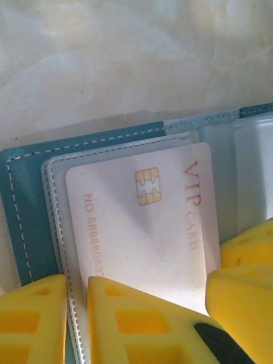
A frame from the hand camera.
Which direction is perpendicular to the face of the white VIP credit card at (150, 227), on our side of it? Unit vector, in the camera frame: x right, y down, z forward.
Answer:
[0.52, 0.07, -0.85]
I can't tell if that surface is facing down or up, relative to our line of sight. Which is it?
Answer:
Down
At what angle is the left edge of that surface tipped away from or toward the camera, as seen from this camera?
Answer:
Toward the camera by 34°
